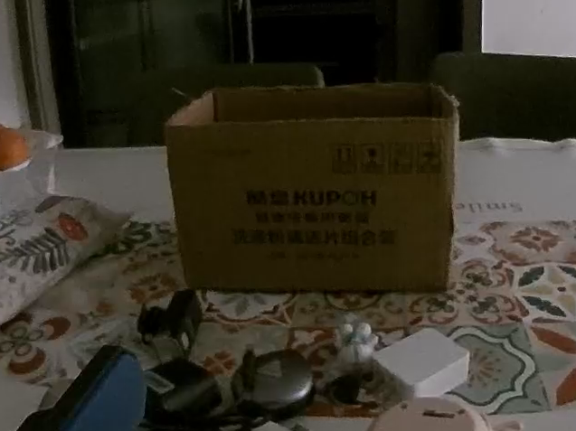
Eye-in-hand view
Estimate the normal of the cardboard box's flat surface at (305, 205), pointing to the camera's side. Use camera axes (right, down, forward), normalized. [-0.15, 0.43, -0.89]
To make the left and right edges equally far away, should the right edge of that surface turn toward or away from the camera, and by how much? Turn it away from the camera by 8 degrees
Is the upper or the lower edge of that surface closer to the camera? The upper edge
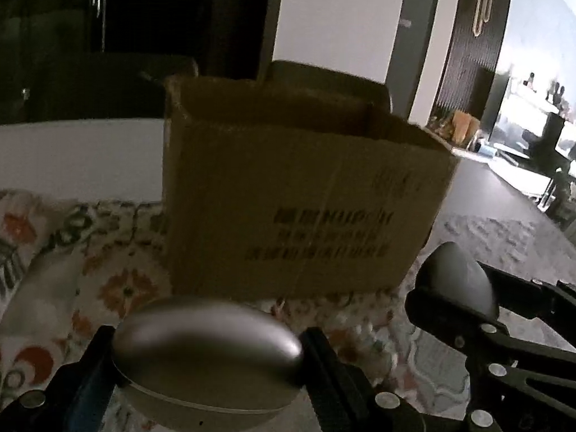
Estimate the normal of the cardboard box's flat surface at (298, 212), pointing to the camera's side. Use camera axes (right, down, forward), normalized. [0.30, 0.58, -0.76]
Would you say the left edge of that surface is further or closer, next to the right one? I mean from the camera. Closer
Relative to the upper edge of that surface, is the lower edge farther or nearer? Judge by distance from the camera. Farther
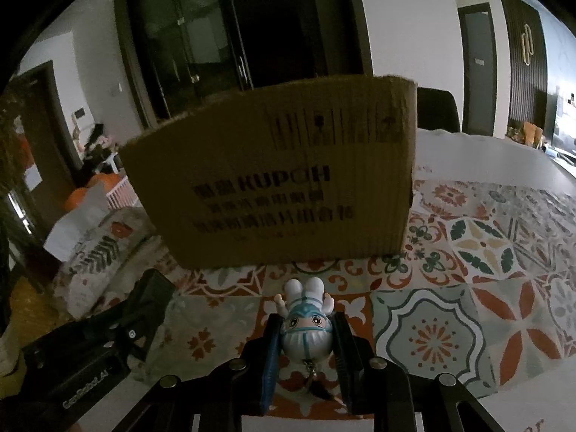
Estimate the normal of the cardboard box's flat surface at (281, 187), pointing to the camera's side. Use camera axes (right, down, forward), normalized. [-0.11, 0.59, -0.80]
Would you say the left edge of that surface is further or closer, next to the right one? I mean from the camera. Further
